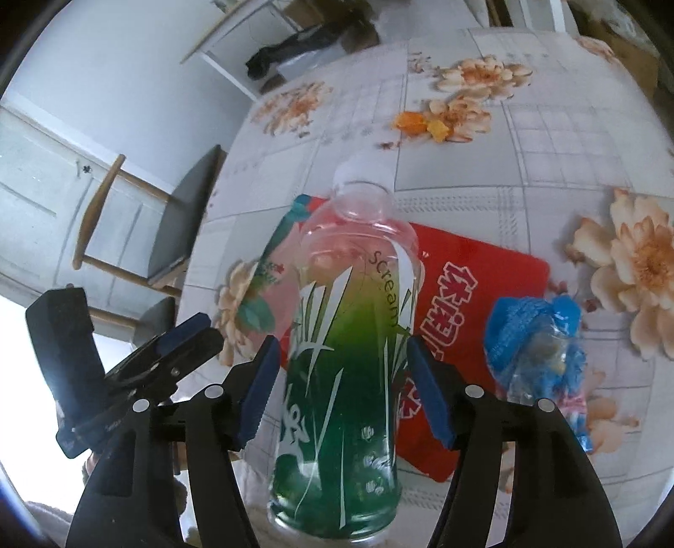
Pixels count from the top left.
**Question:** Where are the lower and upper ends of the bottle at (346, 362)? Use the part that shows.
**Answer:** (322, 537) and (367, 181)

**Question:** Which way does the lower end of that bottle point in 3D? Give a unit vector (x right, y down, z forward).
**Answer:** (-0.13, 0.94, -0.31)

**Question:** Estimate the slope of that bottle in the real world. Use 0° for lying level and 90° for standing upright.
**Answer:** 1 degree

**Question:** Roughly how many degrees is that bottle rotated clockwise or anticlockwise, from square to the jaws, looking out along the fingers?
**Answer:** 8 degrees clockwise

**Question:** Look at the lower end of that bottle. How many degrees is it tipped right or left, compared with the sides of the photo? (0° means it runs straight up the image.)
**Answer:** 7 degrees left

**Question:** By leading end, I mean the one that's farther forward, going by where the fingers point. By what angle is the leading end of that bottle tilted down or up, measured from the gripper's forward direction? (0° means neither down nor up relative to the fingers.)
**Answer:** 57 degrees up

